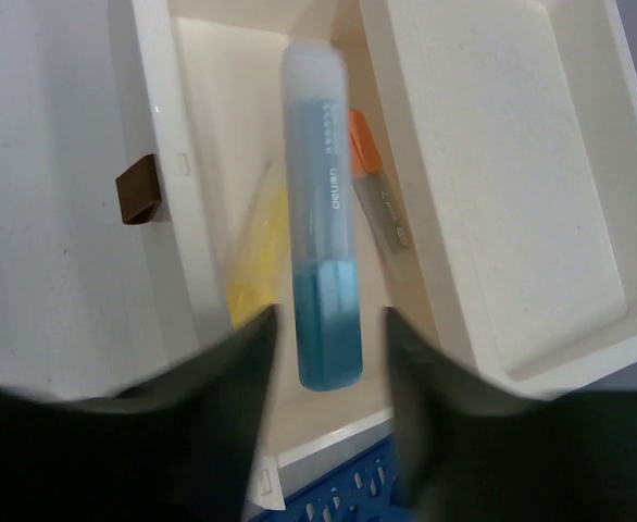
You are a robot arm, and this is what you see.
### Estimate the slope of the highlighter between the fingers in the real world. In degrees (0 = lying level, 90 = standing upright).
8°.

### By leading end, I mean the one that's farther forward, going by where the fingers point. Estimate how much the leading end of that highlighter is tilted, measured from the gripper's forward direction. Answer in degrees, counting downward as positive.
-38

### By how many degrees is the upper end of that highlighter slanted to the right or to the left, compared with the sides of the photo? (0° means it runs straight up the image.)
To the left by 3°.

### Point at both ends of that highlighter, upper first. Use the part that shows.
314,42 and 332,390

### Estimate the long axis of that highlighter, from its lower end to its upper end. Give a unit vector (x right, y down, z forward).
[-0.05, -1.00, 0.03]

